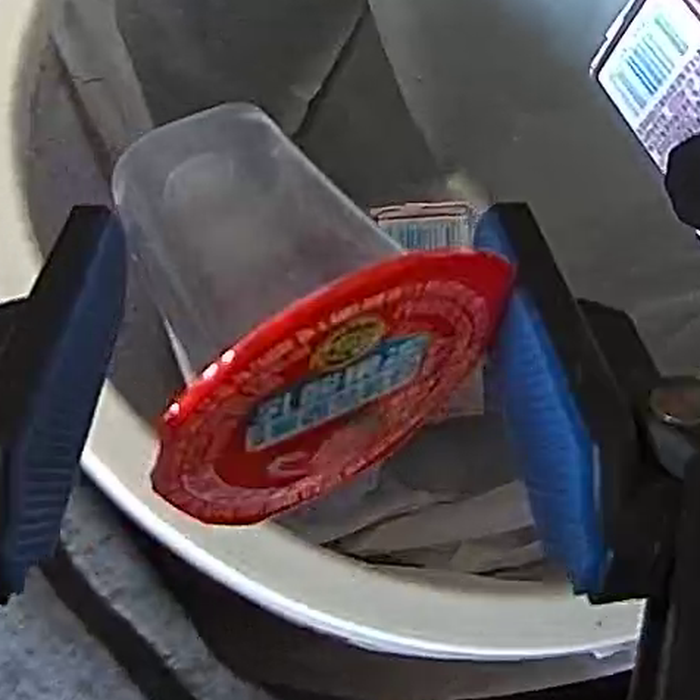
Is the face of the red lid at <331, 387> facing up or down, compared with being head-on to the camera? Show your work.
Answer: Normal (right, down, forward): [0.50, 0.73, -0.47]
Result: down
